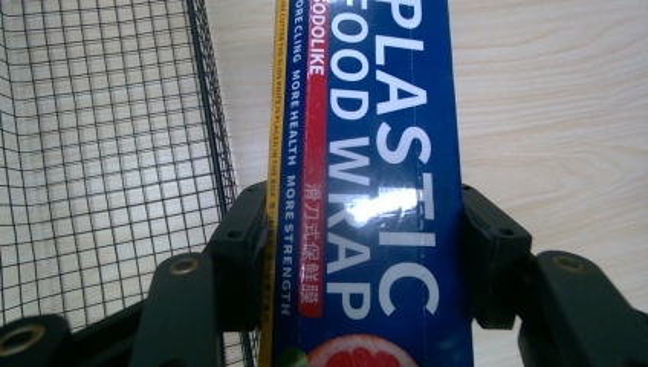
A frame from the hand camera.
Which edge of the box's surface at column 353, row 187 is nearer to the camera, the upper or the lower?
lower
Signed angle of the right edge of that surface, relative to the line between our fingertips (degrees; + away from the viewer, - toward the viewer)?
6
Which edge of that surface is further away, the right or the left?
right
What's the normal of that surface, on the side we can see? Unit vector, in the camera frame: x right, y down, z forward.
[0.10, -0.21, -0.97]
